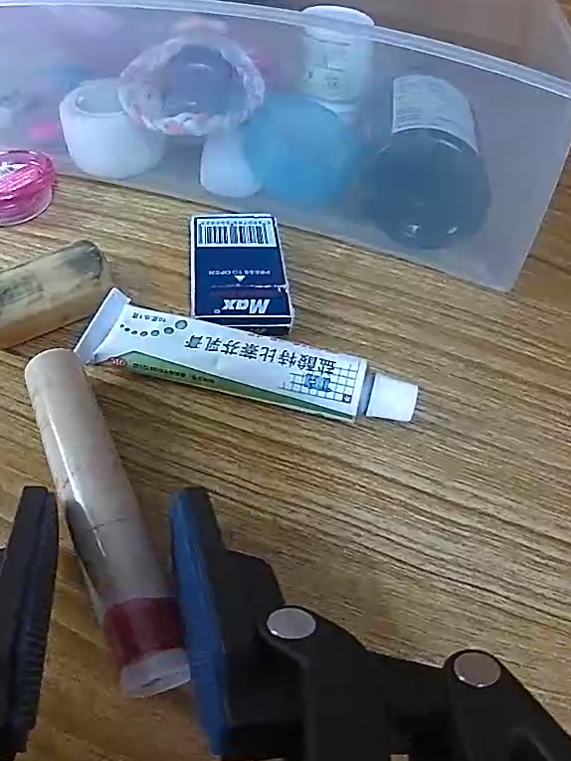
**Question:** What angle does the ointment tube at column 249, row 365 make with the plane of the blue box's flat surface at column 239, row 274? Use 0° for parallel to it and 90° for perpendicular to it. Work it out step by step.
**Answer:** Ends: left column 81, row 323; right column 415, row 408
Axis, right to left (right, down, forward): (-0.97, -0.25, 0.08)
Other normal: (0.09, -0.65, -0.76)
Result: 1 degree

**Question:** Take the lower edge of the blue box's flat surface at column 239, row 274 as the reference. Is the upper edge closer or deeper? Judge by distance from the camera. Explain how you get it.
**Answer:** Normal (right, down, forward): (0.09, -0.65, -0.76)
Result: deeper

